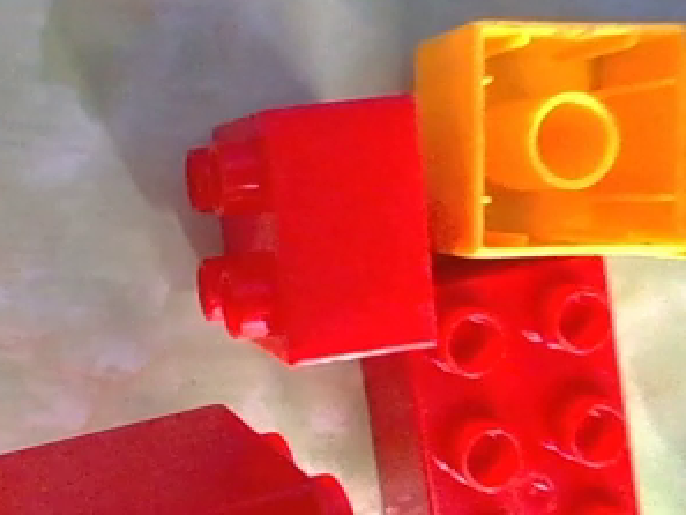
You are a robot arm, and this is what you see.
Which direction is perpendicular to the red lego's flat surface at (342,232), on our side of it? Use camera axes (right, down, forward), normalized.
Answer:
(0.32, 0.06, -0.95)
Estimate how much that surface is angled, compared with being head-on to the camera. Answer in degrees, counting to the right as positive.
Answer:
19
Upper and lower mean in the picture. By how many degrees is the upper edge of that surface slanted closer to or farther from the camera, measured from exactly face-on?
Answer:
Closer by 2°
